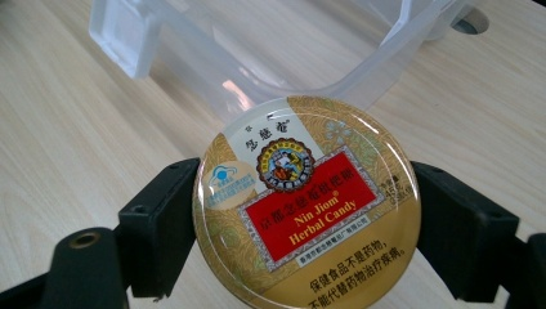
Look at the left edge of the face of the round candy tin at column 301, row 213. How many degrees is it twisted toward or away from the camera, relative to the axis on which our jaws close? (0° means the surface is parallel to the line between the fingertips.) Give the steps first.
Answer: Normal (right, down, forward): x=-0.04, y=-0.33, z=-0.94
Line between the fingertips: x=1.00, y=0.01, z=0.01
Result: 3 degrees away from the camera
